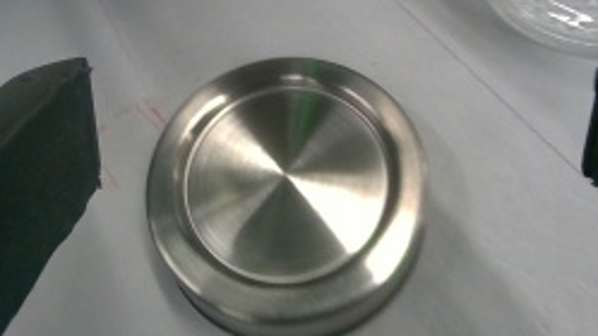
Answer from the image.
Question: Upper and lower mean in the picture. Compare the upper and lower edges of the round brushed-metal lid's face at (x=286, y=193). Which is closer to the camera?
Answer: The lower edge

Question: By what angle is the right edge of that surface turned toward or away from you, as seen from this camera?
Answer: Toward me by 6 degrees

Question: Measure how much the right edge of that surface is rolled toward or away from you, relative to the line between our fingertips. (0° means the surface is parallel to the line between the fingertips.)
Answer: Toward me by 6 degrees

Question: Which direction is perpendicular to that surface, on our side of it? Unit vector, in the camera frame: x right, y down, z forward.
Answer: (-0.08, -0.39, -0.92)

